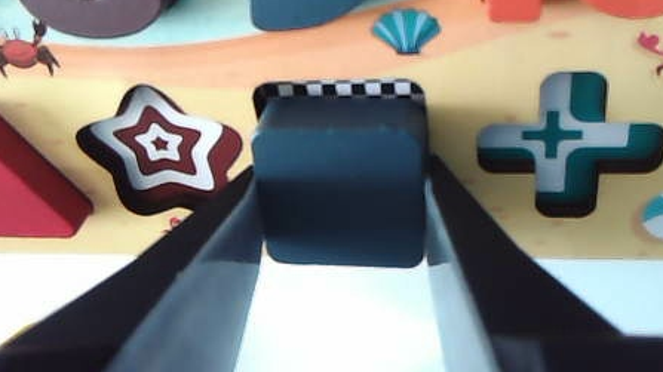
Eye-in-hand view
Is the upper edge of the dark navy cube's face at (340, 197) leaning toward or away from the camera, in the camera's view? toward
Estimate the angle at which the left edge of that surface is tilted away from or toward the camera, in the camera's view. 8° away
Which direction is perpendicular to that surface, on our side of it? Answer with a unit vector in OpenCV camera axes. x=-0.13, y=0.56, z=-0.82
